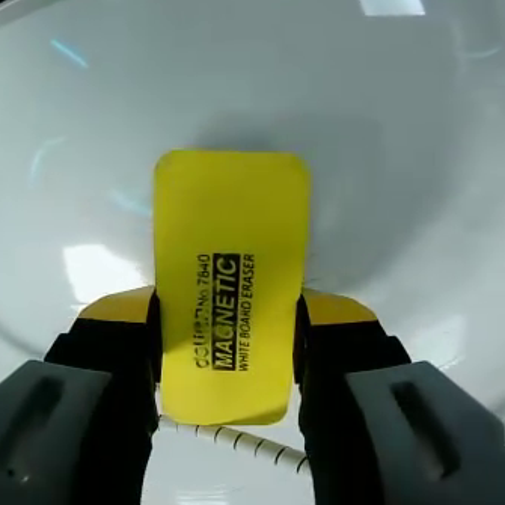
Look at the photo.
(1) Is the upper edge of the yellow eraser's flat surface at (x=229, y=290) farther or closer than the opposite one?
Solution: closer
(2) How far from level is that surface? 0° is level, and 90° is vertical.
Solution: 3 deg
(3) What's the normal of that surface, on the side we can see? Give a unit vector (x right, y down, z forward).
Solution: (0.08, 0.22, -0.97)
